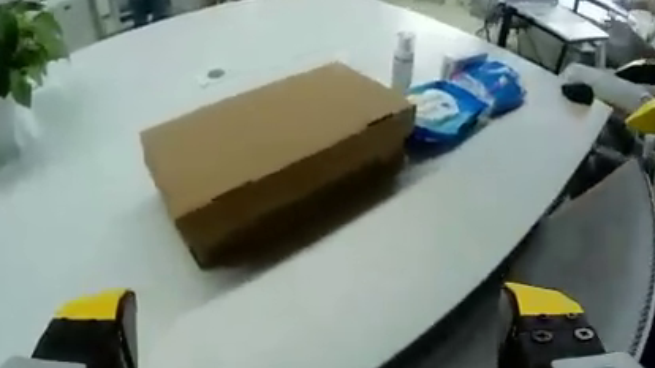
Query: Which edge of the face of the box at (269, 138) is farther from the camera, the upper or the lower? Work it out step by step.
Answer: Normal (right, down, forward): (0.00, -0.70, -0.72)
Result: the upper edge
